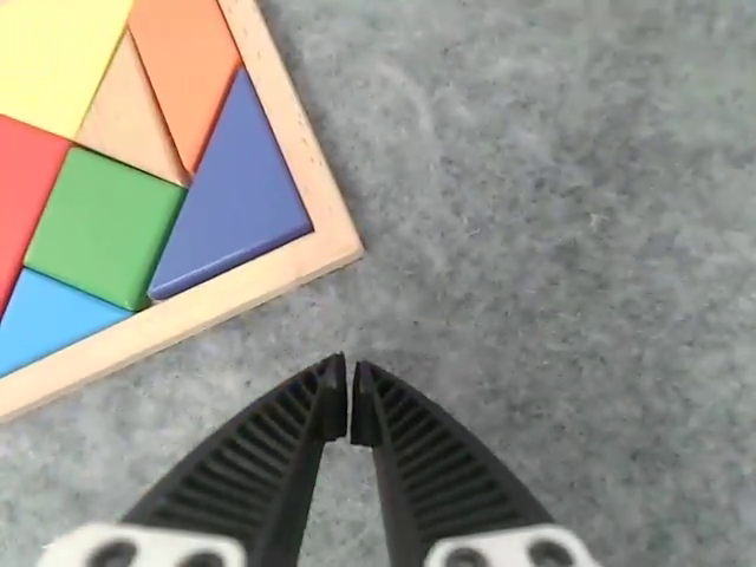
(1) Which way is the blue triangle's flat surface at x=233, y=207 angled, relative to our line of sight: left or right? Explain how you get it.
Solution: Normal (right, down, forward): (-0.13, -0.10, -0.99)
Result: left
